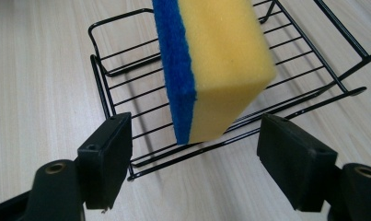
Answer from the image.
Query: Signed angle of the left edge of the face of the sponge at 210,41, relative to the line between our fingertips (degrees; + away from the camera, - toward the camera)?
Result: 4
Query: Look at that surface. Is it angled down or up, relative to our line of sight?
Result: Up
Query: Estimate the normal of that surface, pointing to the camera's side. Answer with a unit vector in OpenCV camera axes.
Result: (-0.01, -0.30, -0.96)
